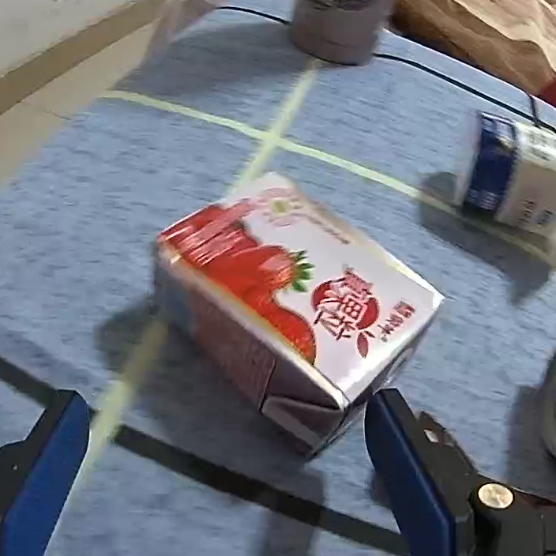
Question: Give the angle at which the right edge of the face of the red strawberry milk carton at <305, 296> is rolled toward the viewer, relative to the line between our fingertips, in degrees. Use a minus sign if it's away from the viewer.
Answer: -4

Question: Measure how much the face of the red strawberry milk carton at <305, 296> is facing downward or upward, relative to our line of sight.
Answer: 35 degrees upward

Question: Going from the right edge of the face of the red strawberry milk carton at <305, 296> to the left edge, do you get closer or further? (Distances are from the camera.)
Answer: closer

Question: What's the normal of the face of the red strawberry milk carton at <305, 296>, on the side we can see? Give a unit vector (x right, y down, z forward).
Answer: x=0.16, y=-0.60, z=-0.79

